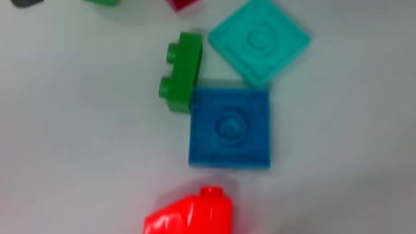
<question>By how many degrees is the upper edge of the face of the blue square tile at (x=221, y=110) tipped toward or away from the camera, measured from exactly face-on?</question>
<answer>18 degrees away</answer>
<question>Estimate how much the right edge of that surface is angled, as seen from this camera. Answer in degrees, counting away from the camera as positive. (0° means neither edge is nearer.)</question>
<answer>5</answer>
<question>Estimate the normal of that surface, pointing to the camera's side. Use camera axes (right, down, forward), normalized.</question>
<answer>x=0.06, y=-0.29, z=-0.95</answer>
